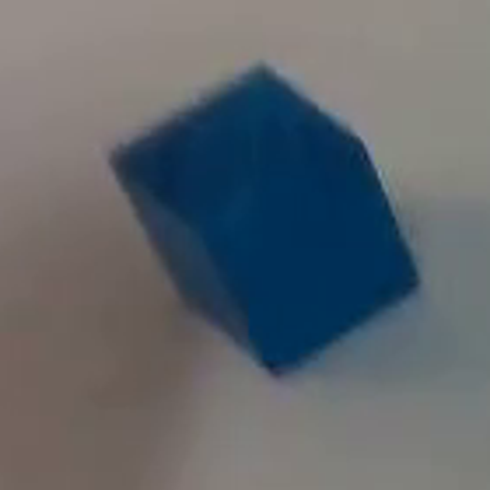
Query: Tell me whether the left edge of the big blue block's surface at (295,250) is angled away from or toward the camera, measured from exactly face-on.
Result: toward
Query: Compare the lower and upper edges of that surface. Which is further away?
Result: lower
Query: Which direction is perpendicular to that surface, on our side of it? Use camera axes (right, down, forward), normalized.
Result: x=0.48, y=0.34, z=-0.81
